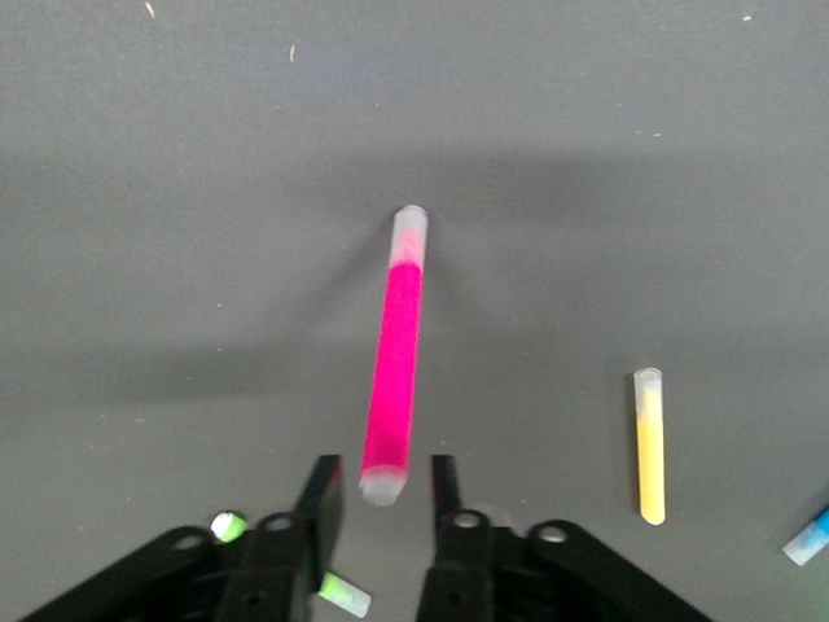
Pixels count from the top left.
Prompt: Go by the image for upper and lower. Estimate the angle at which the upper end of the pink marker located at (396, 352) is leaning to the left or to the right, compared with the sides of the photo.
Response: To the right by 6°.

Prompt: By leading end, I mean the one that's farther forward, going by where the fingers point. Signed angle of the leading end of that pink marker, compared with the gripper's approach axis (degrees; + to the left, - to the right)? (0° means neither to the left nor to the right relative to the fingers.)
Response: -4

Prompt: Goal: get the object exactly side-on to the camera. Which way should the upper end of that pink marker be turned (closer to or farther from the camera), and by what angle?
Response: Turn it closer to the camera by 50°.

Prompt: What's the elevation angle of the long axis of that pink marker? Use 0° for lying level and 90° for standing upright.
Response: 73°.

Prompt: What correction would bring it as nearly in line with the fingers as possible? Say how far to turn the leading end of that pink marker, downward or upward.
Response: Turn it downward by 36°.

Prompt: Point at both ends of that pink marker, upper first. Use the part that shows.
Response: (412, 206) and (380, 505)

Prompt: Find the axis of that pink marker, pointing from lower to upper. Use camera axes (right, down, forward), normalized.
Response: (0.05, -0.64, 0.76)

